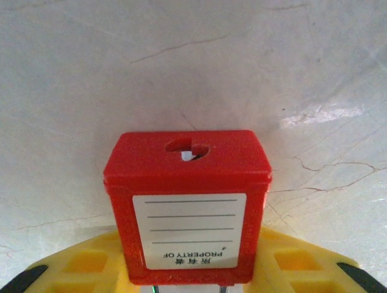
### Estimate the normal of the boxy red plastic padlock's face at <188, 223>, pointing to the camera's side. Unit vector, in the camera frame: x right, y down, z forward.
x=0.03, y=0.49, z=-0.87

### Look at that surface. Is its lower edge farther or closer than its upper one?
farther

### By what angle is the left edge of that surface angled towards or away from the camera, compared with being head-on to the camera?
towards by 1 degree

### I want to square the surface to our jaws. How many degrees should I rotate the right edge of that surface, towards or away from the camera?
turn it towards the camera by 1 degree

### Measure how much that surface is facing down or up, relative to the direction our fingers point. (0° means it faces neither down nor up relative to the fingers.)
down by 4 degrees

